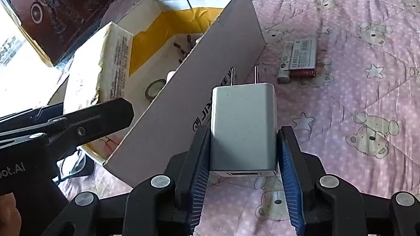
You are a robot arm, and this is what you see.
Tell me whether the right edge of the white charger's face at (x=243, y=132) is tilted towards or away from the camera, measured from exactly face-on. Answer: Towards.
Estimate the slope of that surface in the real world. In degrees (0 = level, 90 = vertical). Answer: 19 deg.
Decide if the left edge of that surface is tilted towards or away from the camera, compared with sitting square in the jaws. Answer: Away.
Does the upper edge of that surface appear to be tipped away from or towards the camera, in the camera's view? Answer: Away.
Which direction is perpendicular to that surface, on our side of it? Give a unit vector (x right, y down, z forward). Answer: [-0.30, -0.28, -0.91]
